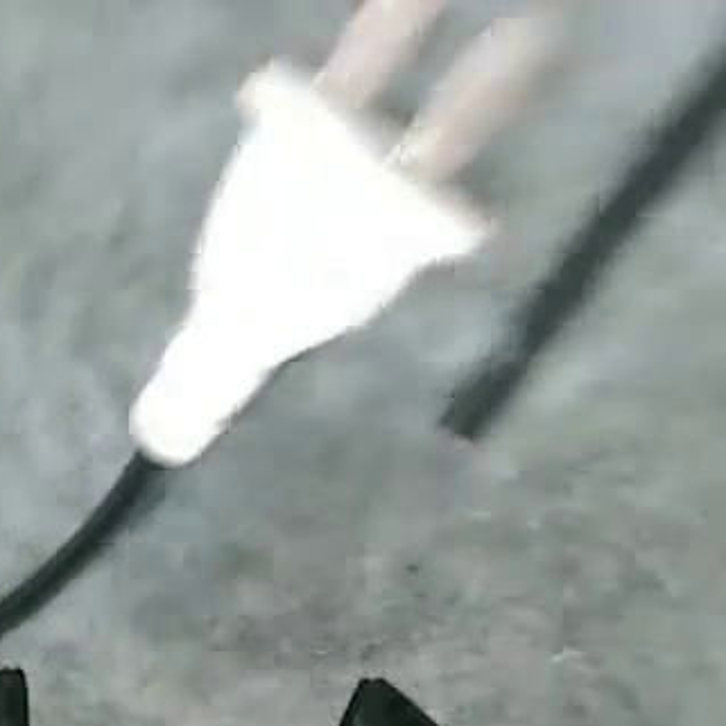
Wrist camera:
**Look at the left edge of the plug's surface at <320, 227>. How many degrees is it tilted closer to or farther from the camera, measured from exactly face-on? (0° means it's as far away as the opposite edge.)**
closer to the camera by 8 deg

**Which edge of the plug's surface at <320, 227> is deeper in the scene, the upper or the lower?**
the lower edge

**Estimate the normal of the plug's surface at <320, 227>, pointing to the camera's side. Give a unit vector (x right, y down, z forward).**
x=0.16, y=0.43, z=-0.89

